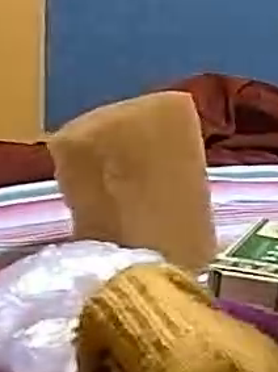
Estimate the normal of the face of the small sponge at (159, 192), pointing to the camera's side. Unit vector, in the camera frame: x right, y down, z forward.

[0.57, 0.02, -0.82]

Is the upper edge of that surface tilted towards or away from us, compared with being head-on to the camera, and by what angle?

2° towards.

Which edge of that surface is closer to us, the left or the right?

Left.

